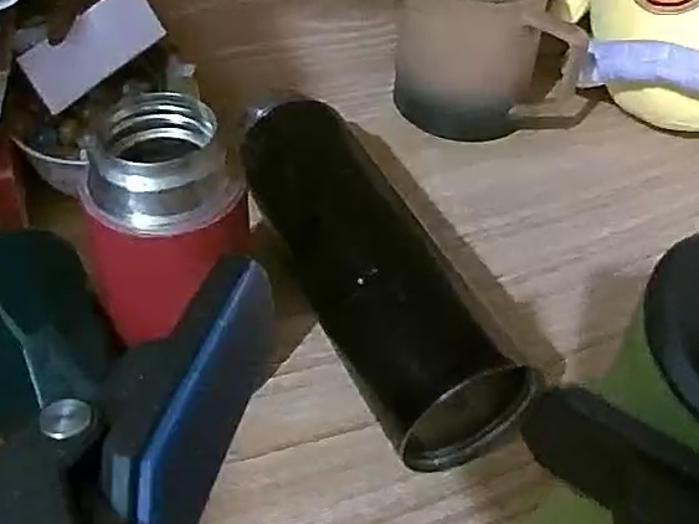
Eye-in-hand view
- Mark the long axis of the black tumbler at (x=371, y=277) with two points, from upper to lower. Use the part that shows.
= (x=267, y=98) and (x=483, y=450)
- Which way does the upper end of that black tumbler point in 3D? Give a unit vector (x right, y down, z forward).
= [-0.39, -0.67, 0.63]
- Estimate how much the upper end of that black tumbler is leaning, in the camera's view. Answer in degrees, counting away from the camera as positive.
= 40
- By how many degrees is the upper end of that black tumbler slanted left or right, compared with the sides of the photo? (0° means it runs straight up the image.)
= left by 32 degrees
